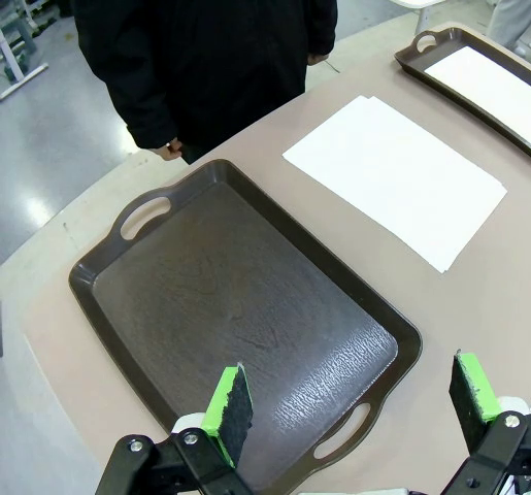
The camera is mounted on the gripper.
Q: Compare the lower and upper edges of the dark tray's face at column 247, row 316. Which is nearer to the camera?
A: Lower
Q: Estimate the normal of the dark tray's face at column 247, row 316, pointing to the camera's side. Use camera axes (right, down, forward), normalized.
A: [-0.08, -0.46, -0.88]
